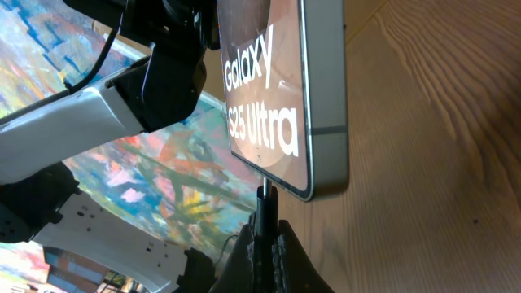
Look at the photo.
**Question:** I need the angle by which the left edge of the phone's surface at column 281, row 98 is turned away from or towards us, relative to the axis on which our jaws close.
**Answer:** 72 degrees away

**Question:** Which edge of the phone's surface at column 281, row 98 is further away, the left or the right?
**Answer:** left

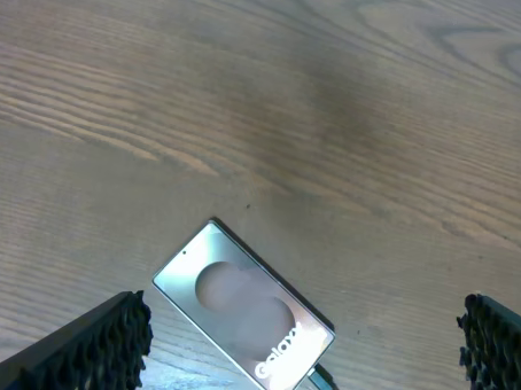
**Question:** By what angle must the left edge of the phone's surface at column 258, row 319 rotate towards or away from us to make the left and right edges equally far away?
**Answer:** turn it 4 degrees towards us

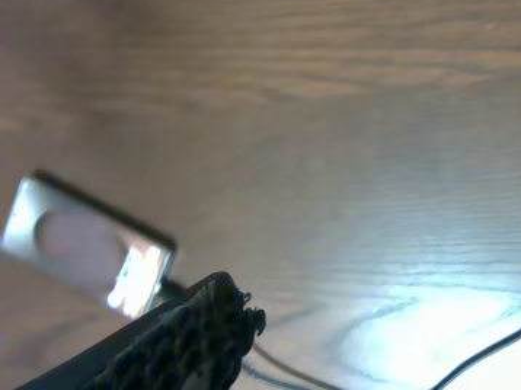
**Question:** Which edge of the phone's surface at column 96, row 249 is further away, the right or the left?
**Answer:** left

